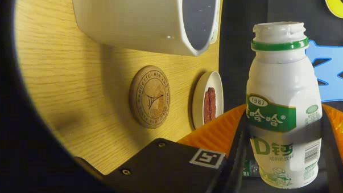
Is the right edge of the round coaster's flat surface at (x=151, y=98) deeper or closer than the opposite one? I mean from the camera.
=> deeper
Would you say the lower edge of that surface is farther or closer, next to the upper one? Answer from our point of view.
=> farther
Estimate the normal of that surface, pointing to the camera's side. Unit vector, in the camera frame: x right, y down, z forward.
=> [0.86, 0.14, -0.49]
